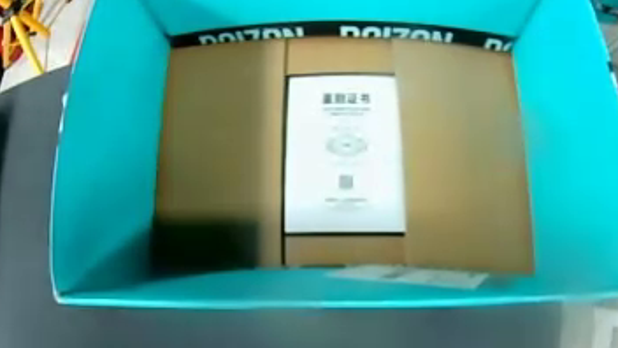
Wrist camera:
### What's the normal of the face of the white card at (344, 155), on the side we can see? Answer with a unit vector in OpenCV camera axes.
[-0.11, -0.22, -0.97]

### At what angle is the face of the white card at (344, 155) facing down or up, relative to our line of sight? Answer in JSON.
{"direction": "up", "degrees": 16}

